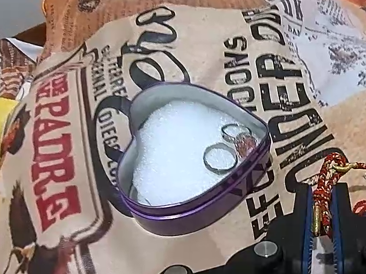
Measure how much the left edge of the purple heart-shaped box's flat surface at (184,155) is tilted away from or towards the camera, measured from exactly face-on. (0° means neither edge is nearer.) away from the camera by 13°
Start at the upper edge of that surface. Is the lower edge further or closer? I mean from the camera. closer
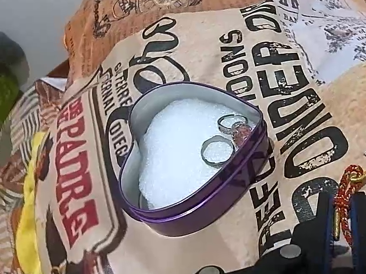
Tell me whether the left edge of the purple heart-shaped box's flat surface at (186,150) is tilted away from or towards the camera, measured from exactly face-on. away from the camera
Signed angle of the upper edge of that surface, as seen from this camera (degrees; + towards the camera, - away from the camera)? -37
